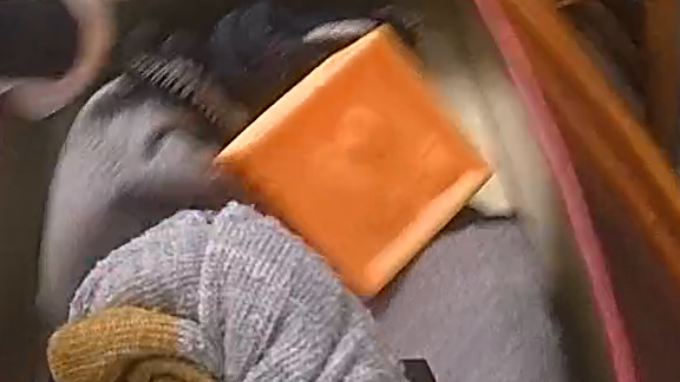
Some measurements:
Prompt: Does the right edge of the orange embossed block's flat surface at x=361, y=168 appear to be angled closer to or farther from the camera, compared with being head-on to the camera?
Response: farther

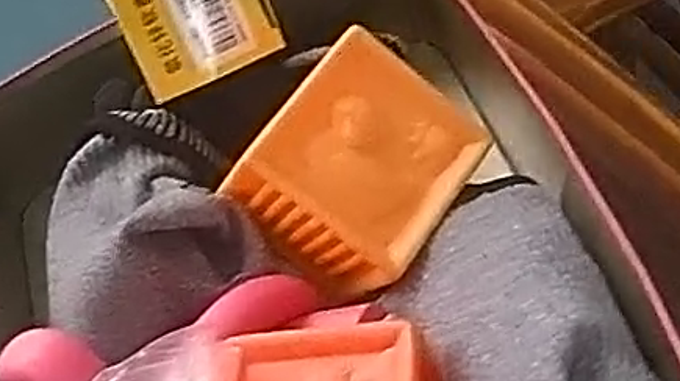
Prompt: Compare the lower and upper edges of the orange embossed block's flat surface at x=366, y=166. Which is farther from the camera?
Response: upper

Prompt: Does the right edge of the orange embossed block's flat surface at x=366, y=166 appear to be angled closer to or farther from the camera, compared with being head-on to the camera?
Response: farther

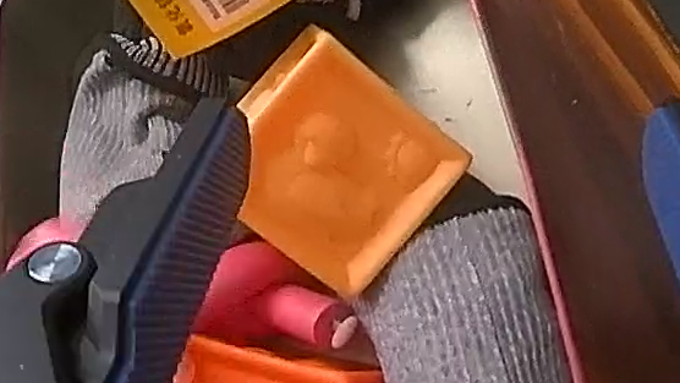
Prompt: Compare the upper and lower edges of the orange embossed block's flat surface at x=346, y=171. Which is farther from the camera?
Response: lower

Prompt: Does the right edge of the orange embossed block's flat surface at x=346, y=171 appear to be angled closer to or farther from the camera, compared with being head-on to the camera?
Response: farther

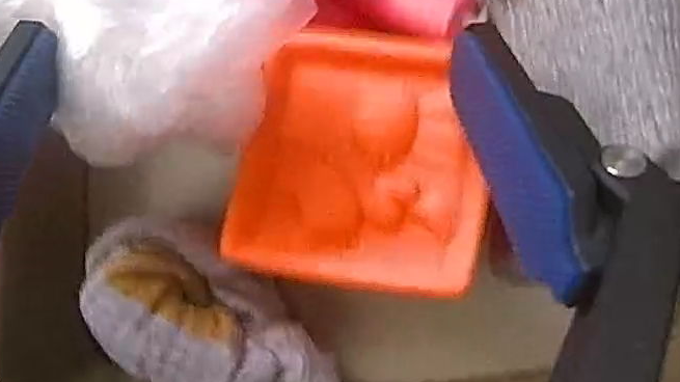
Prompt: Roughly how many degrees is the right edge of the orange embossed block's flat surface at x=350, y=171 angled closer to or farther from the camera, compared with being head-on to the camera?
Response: 4° closer

